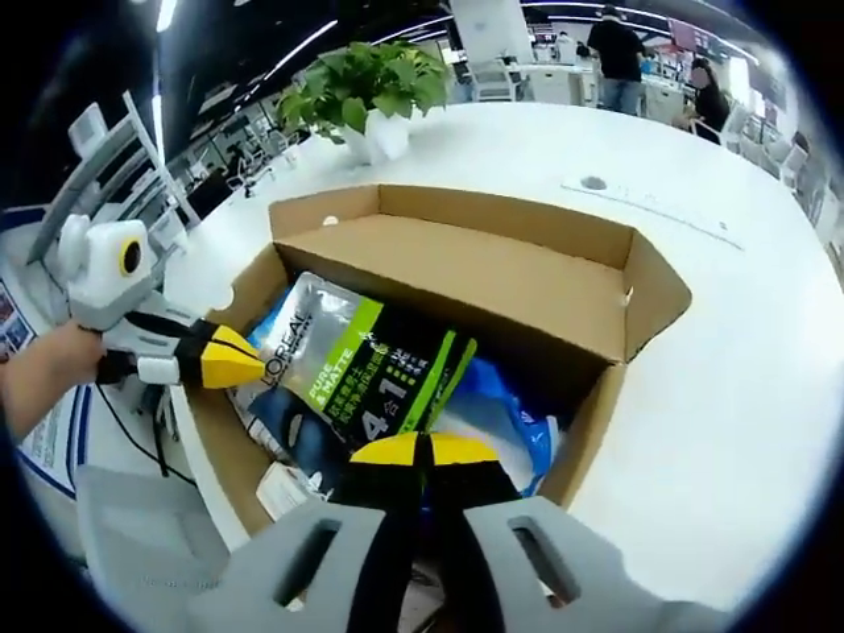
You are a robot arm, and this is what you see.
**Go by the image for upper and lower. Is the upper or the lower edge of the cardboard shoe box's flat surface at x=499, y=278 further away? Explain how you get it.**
Normal (right, down, forward): (0.02, -0.86, -0.50)
Result: upper

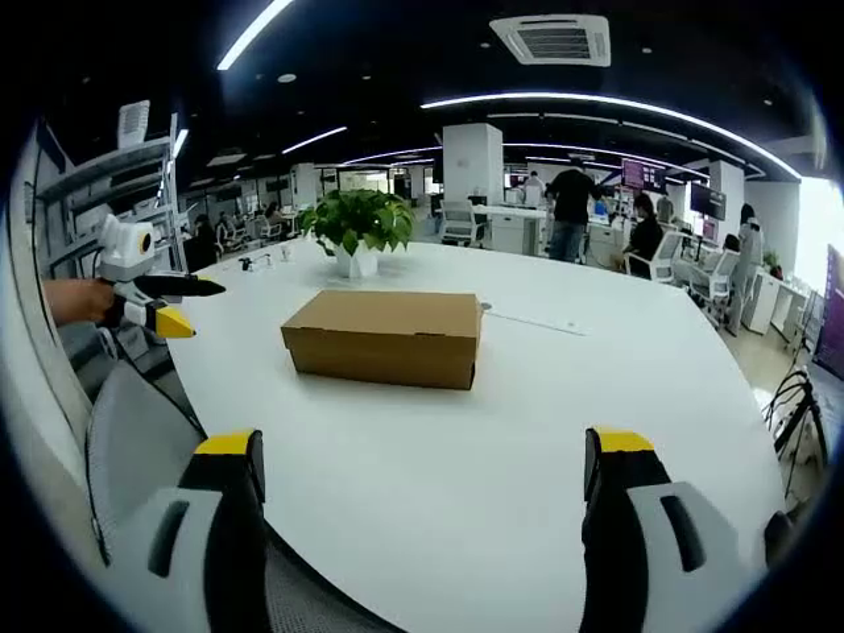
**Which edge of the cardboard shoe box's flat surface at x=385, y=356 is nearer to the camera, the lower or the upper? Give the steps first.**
Normal (right, down, forward): (-0.16, 0.47, -0.87)
Result: upper

